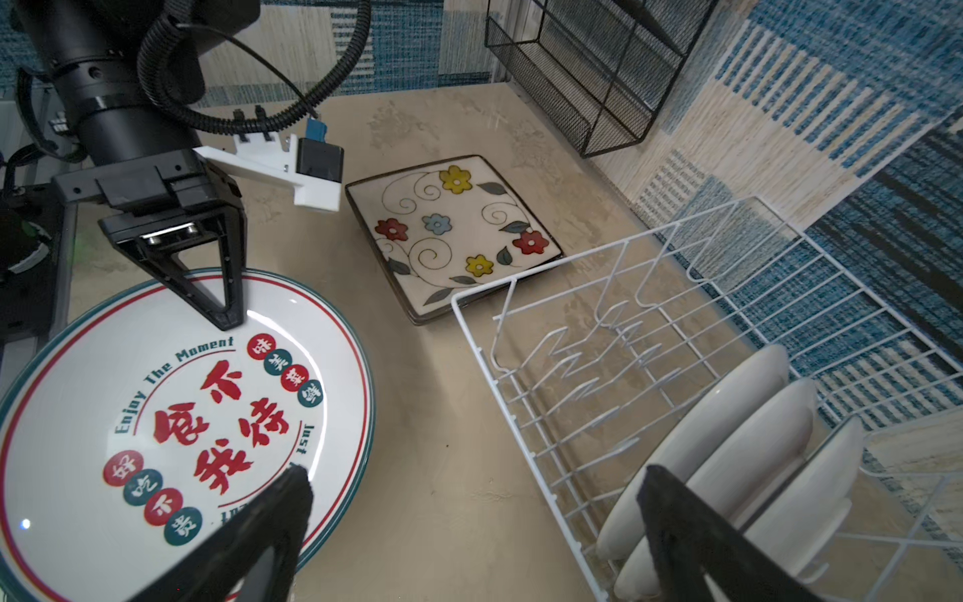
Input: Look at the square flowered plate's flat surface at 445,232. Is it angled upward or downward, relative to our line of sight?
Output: Up.
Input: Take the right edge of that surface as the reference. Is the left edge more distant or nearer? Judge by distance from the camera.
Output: Nearer.
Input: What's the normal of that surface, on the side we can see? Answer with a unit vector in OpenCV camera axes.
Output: [0.20, -0.56, -0.80]
